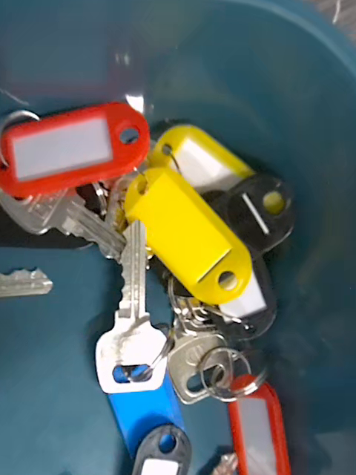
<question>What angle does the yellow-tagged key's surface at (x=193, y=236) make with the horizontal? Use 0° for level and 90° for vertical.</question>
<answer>28°</answer>
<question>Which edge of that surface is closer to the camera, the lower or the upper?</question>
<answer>The upper edge</answer>
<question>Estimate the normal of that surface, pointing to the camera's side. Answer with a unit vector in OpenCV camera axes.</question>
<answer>x=0.04, y=0.14, z=-0.99</answer>
